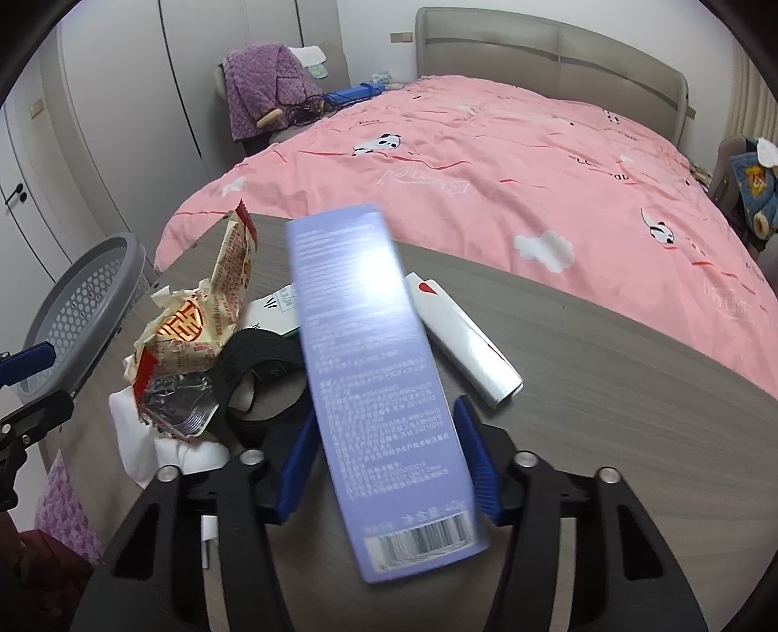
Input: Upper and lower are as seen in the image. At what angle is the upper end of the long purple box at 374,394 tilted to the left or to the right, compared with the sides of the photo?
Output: 13 degrees left
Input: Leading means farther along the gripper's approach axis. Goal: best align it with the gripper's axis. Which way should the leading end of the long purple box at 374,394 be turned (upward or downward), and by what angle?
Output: Turn it 52 degrees down
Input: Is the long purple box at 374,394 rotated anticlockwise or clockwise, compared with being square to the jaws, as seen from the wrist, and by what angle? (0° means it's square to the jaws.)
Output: 17 degrees anticlockwise
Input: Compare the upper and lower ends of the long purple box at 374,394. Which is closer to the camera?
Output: Lower
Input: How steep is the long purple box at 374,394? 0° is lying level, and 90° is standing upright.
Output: 15 degrees
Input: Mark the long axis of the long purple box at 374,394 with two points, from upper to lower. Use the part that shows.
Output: 337,209 and 419,574
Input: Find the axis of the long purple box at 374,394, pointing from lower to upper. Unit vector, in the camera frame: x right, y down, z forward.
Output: x=-0.22, y=-0.88, z=0.42
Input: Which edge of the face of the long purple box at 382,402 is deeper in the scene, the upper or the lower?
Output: Upper
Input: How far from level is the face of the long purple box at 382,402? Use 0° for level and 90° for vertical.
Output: 16 degrees
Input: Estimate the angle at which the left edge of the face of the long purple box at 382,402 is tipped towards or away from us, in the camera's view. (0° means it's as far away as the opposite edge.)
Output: 2 degrees towards
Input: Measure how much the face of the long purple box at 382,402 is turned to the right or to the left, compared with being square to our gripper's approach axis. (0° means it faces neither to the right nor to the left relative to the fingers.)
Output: 4 degrees right
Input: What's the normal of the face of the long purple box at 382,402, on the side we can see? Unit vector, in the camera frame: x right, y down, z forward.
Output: x=0.05, y=-0.44, z=-0.90
